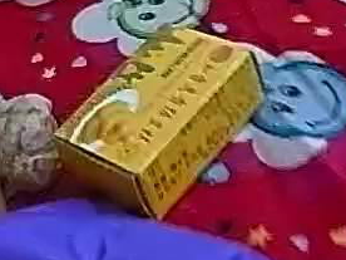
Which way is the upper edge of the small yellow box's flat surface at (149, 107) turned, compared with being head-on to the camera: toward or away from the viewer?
away
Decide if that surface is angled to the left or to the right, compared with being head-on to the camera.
left
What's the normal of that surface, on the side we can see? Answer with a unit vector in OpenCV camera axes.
[-0.24, -0.65, -0.72]
